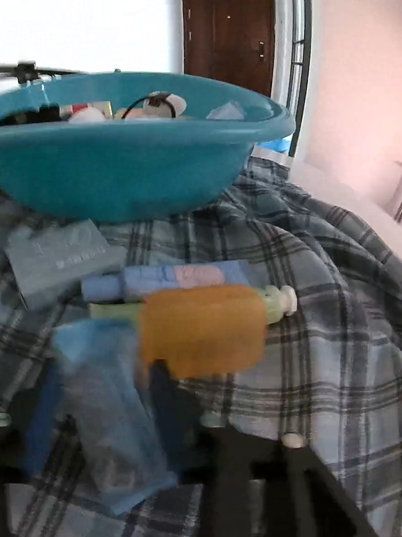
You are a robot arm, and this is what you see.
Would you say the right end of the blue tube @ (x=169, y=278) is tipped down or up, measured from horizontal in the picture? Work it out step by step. Ends: right (x=257, y=266); left (x=81, y=291)
Result: up
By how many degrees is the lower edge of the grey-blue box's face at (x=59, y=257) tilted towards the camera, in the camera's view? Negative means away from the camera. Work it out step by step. Normal (right, down, forward): x=0.25, y=-0.66, z=-0.70
Result: 44
